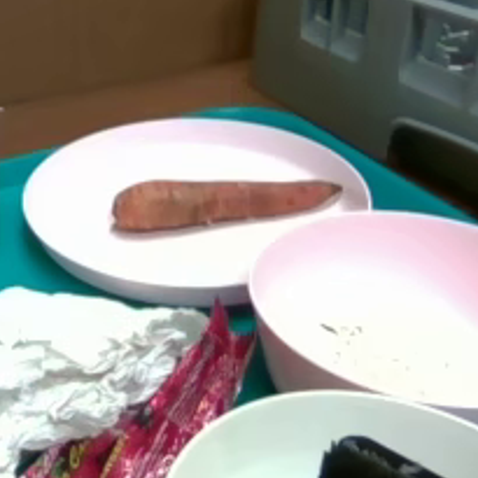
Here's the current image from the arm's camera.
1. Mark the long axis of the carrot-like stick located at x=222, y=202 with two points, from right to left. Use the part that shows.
x=342, y=195 and x=112, y=209
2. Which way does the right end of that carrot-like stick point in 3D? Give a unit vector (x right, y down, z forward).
[0.91, -0.07, 0.42]
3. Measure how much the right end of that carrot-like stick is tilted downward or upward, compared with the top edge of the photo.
4 degrees up
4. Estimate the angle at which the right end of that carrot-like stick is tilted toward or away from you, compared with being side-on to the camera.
24 degrees away
